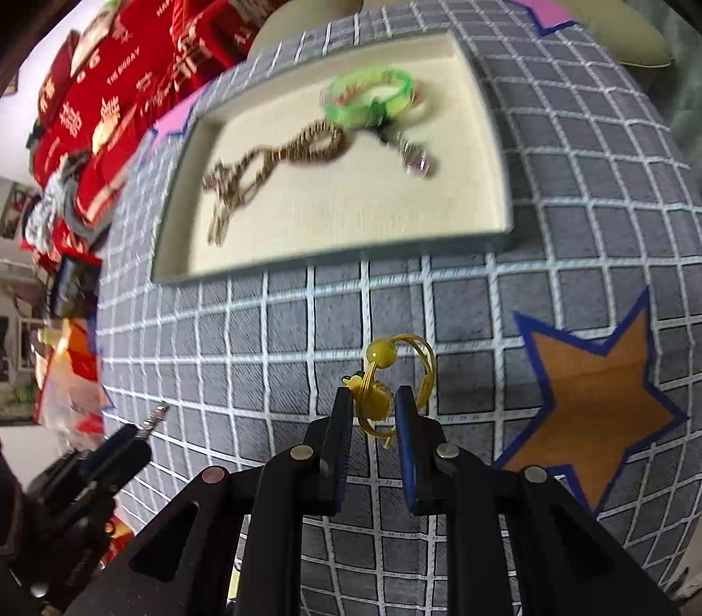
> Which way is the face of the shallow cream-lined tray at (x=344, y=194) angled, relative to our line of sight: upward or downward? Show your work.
Normal (right, down, forward): (-0.36, -0.13, -0.92)
Result: Up.
